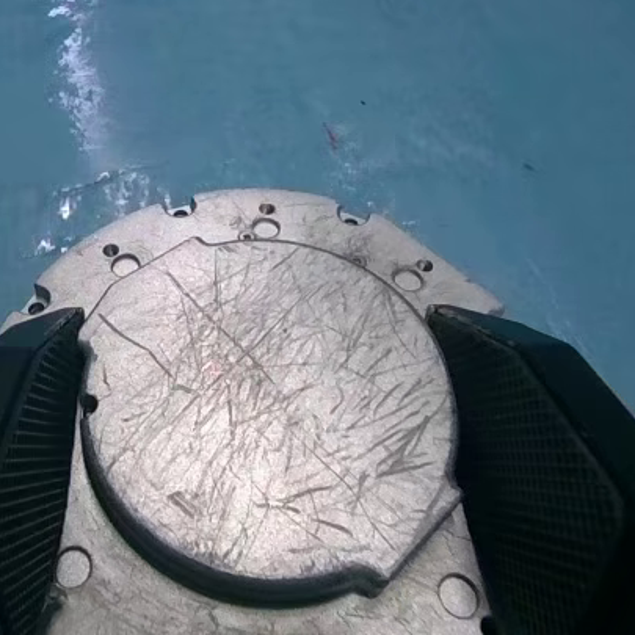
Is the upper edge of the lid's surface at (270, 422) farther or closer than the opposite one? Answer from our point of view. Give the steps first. Normal (right, down, forward): [0.10, -0.57, -0.82]
Result: Farther.
